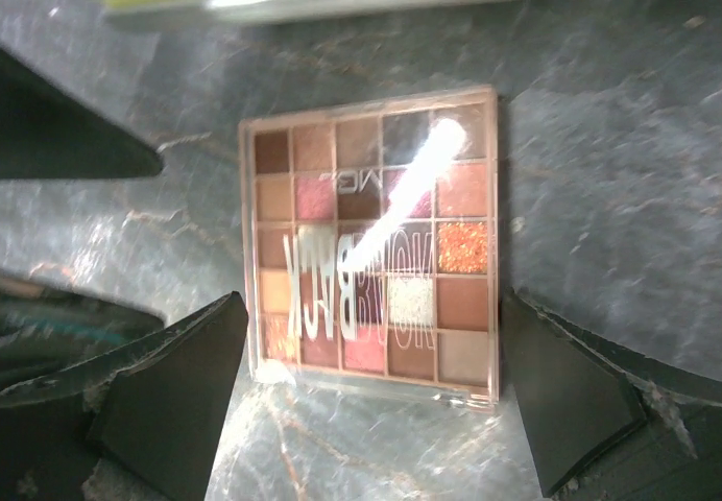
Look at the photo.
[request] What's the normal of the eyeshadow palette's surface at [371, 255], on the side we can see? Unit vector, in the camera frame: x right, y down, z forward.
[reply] (-0.43, 0.06, -0.90)
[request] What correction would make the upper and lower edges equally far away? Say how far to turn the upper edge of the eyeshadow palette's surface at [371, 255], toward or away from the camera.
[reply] Turn it 4 degrees away from the camera.
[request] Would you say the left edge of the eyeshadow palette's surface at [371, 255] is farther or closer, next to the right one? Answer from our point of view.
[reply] Farther.
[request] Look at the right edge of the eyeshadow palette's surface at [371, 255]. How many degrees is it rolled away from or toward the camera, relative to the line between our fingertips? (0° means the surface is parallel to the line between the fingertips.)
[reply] 24 degrees toward.
